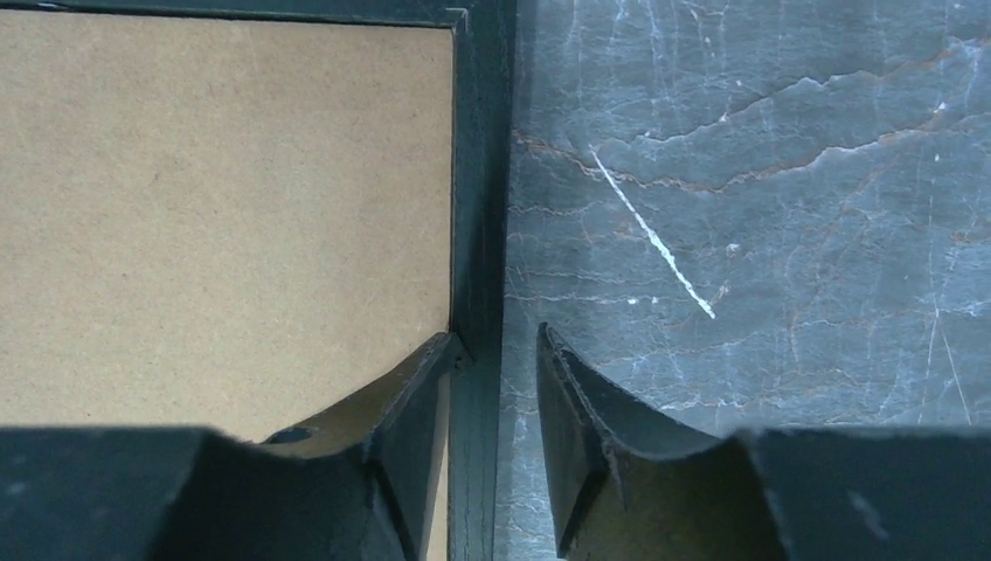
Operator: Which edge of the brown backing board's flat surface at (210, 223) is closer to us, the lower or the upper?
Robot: the upper edge
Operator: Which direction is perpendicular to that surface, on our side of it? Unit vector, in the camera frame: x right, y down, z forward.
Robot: [0.01, 0.32, -0.95]
